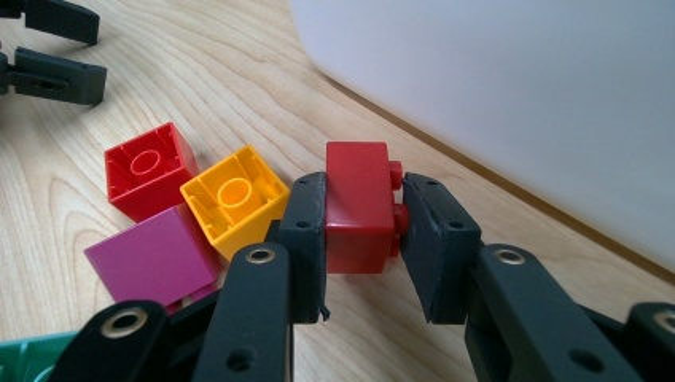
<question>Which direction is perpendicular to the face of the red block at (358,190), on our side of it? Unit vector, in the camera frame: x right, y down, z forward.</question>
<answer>(0.01, -0.61, -0.79)</answer>
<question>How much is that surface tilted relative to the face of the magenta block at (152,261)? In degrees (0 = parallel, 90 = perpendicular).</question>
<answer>42°</answer>
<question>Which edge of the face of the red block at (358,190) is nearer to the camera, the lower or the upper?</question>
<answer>lower</answer>
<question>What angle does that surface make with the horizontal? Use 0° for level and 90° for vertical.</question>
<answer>10°</answer>
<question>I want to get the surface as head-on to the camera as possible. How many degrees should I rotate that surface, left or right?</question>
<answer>turn it 4° left</answer>
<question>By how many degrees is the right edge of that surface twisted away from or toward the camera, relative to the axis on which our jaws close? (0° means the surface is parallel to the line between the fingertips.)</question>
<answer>0°</answer>
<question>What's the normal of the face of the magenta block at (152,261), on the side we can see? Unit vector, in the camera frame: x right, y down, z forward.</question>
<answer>(0.20, 0.06, -0.98)</answer>
